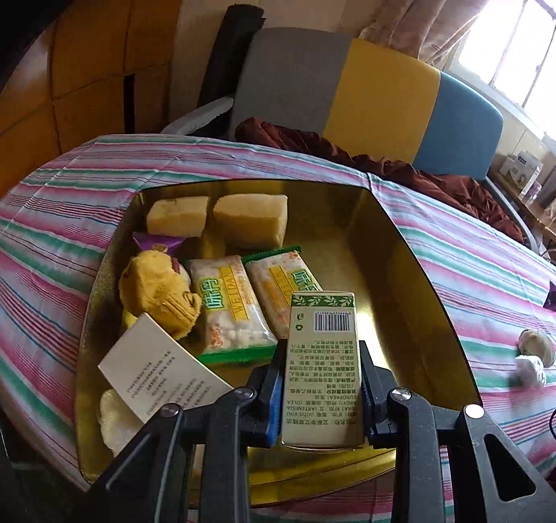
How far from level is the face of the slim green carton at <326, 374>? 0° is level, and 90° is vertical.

19 deg.

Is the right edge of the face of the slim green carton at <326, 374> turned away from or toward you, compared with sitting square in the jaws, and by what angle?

6 deg toward me.

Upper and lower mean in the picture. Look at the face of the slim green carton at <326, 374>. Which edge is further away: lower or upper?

The upper edge.

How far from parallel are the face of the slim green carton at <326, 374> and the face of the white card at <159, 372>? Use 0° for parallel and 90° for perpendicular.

15 deg.

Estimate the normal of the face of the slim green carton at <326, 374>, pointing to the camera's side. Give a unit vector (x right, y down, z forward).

(-0.21, -0.69, -0.70)

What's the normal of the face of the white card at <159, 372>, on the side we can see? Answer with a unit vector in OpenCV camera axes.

(0.05, -0.66, -0.75)

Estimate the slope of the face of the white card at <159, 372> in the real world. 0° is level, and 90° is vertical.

4 deg.

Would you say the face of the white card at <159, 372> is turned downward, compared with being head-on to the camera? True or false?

False.

